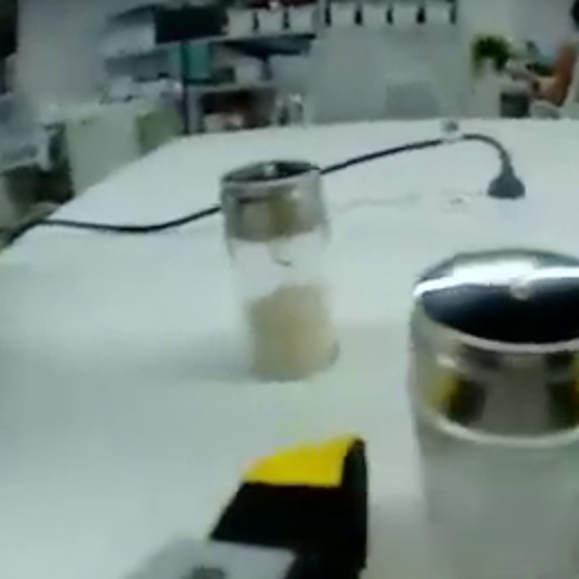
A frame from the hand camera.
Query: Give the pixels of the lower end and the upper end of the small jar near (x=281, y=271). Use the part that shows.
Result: (x=297, y=379) and (x=273, y=162)
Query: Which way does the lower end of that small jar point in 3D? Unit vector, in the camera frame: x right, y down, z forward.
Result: [0.10, 0.90, 0.42]
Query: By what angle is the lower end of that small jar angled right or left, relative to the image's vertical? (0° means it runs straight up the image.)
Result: right by 6°
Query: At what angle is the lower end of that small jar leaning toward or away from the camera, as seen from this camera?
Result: away from the camera by 24°
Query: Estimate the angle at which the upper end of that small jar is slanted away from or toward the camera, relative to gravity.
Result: away from the camera by 1°
